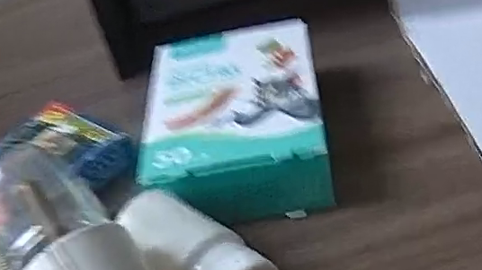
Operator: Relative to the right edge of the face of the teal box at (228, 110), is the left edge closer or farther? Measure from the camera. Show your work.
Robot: Normal (right, down, forward): x=-0.21, y=-0.77, z=-0.60
Result: farther
